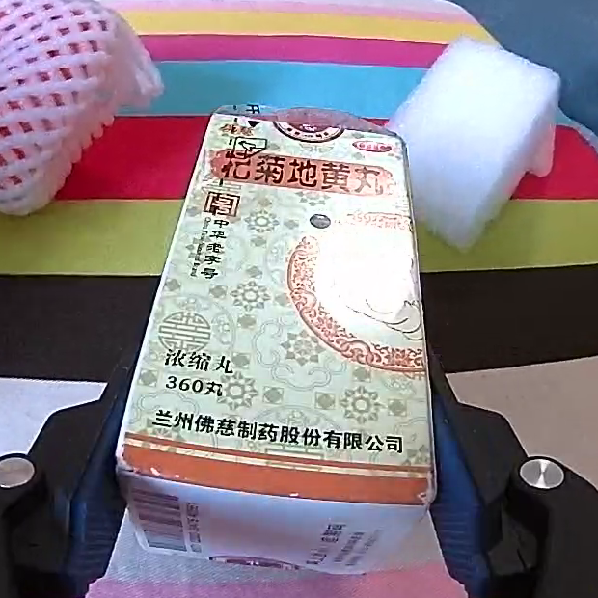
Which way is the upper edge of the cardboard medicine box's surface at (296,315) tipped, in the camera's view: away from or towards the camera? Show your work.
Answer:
Normal (right, down, forward): (0.10, -0.62, -0.78)
Result: away from the camera
